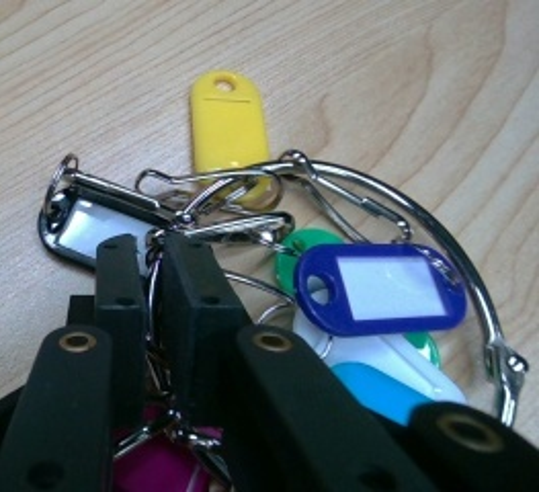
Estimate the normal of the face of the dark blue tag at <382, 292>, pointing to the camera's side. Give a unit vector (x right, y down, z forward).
(0.40, -0.35, -0.85)

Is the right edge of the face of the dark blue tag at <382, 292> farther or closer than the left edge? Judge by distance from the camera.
farther

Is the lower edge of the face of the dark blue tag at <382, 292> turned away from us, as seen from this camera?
no

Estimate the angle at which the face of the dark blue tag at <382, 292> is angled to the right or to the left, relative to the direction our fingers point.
right by 6 deg

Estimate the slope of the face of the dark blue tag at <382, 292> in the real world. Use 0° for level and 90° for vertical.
4 deg

